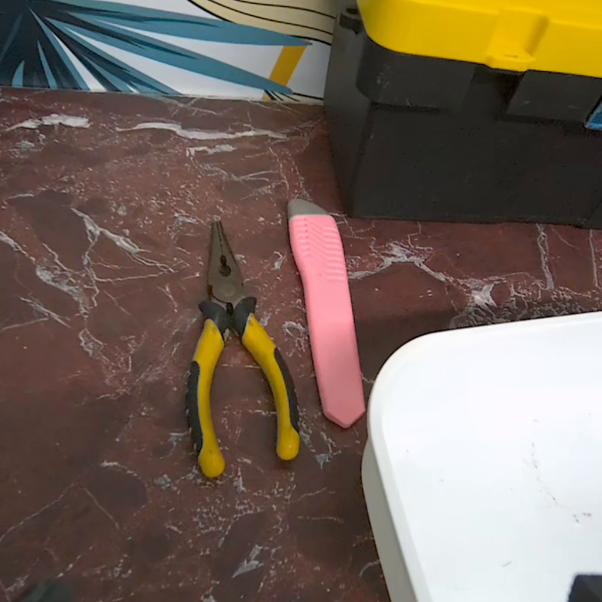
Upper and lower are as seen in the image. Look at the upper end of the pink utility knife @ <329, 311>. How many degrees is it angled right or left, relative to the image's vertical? Left by 9 degrees.
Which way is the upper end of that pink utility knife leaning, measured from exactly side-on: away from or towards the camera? Away.
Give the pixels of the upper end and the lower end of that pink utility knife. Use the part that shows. <312, 196> and <347, 426>
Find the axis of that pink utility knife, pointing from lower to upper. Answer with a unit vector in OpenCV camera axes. [-0.11, -0.83, 0.54]
